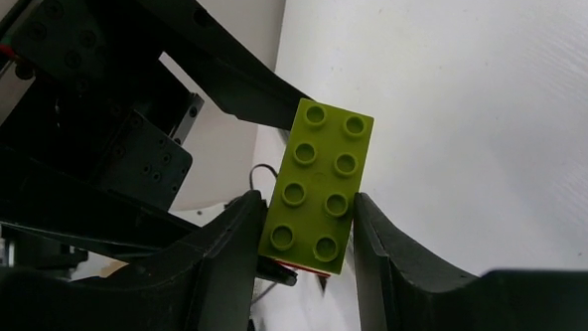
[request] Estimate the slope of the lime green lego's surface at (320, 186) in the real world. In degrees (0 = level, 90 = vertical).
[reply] 69 degrees.
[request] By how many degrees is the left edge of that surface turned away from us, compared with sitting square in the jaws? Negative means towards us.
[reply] -1
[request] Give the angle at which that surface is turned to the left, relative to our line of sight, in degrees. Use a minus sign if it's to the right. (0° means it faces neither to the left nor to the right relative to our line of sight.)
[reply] 0
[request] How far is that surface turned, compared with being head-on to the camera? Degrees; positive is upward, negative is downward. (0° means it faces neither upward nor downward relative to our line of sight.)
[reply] 15
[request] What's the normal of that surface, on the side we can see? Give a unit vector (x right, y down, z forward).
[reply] (-0.06, -0.31, -0.95)
